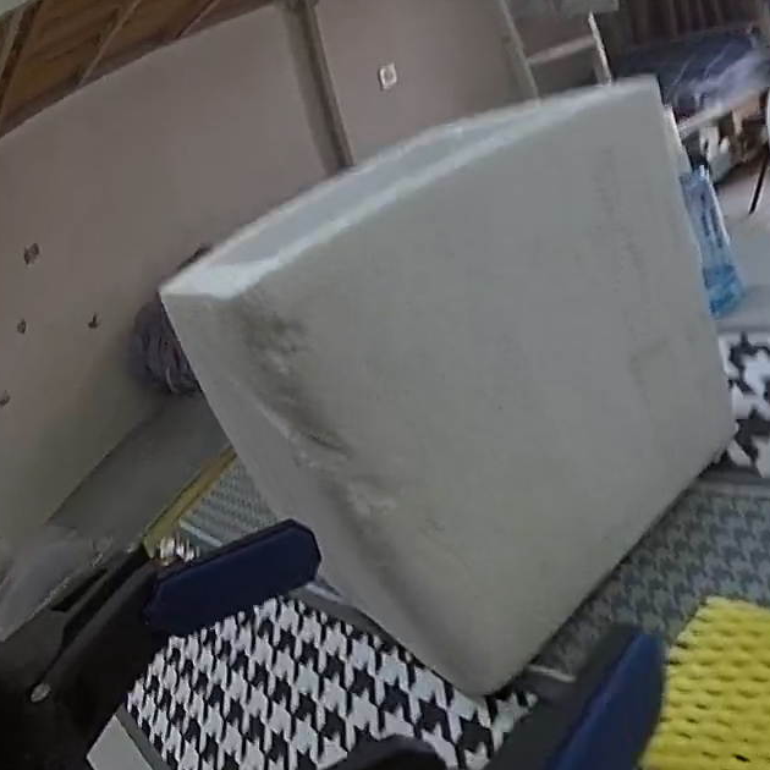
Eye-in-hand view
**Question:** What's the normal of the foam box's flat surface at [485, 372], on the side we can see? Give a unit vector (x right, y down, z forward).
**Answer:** x=0.43, y=0.12, z=-0.89

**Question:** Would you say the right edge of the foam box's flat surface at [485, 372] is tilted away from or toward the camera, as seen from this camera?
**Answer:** Away from the camera

